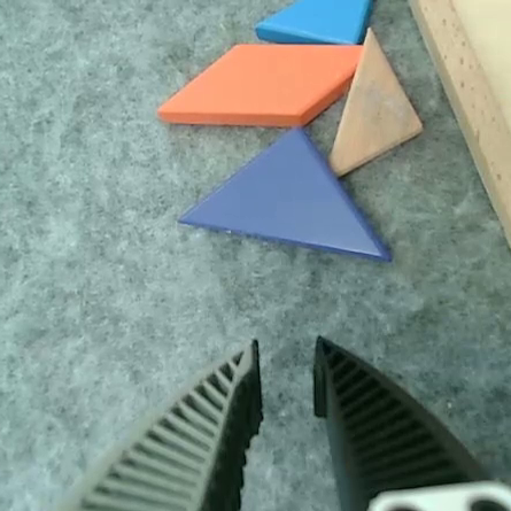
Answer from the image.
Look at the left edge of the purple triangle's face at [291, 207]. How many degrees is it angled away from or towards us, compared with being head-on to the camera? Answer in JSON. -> {"direction": "away", "degrees": 15}
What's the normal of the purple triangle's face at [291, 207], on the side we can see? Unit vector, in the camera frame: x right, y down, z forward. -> (-0.33, -0.06, -0.94)
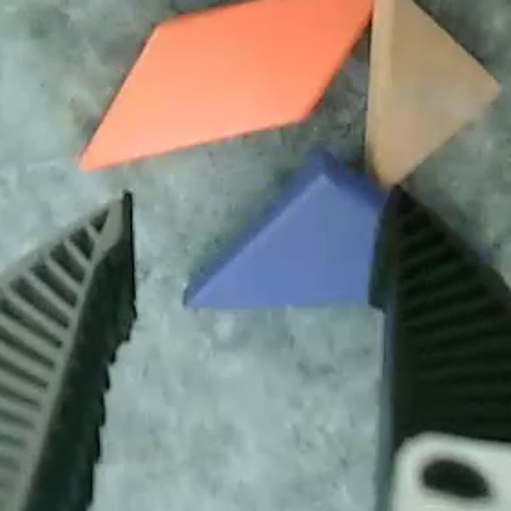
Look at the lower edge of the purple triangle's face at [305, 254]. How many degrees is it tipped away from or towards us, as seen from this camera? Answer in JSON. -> {"direction": "away", "degrees": 35}
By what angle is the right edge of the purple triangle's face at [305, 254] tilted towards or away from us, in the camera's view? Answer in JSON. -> {"direction": "towards", "degrees": 2}
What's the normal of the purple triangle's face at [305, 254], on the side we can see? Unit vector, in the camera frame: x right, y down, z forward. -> (-0.08, 0.58, -0.81)
